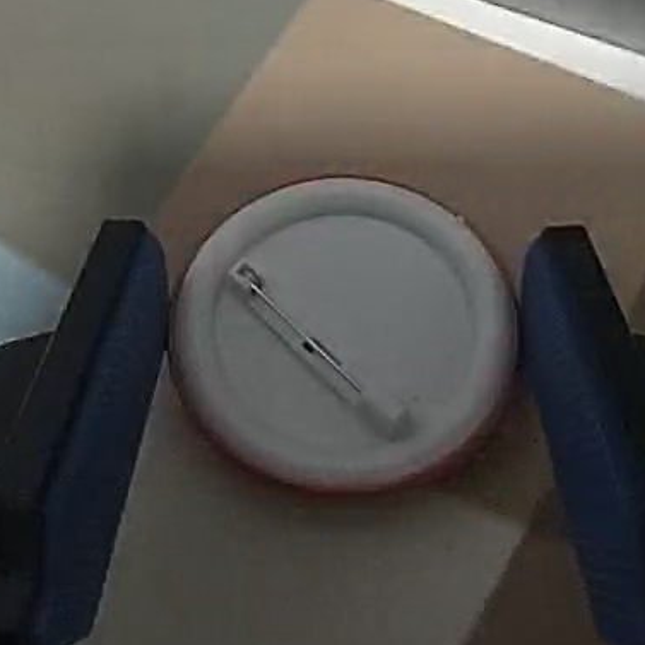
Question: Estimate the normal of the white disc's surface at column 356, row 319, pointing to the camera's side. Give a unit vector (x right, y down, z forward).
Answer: x=-0.06, y=-0.32, z=-0.95

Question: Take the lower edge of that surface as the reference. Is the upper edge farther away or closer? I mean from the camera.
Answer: farther away

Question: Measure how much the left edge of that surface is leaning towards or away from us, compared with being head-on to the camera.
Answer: away by 2°

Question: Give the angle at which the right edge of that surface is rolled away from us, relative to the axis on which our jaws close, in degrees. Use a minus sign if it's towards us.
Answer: -3

